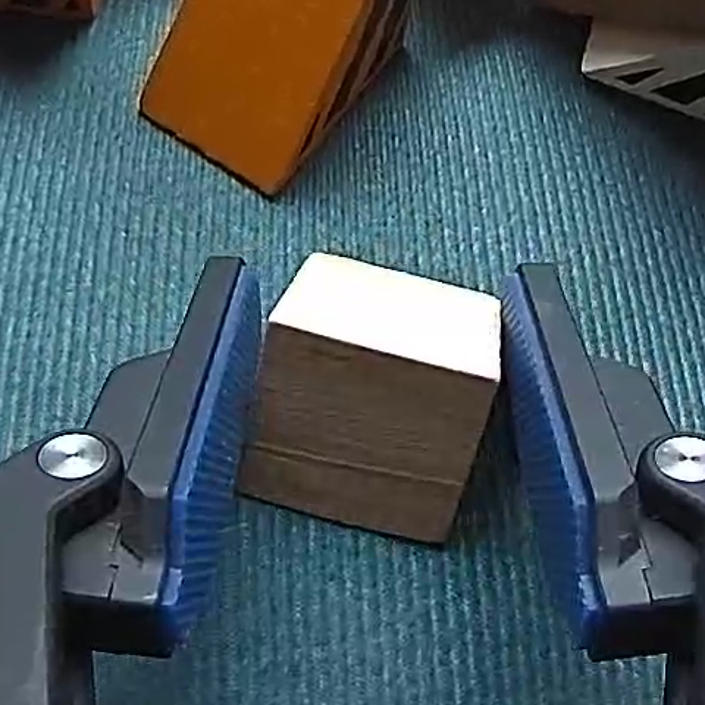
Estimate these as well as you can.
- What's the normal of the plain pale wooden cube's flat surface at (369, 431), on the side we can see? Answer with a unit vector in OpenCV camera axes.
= x=-0.18, y=0.45, z=-0.87
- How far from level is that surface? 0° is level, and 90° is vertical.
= 50 deg
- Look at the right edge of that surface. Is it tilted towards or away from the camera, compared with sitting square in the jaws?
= towards the camera
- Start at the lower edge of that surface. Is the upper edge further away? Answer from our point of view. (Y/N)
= N
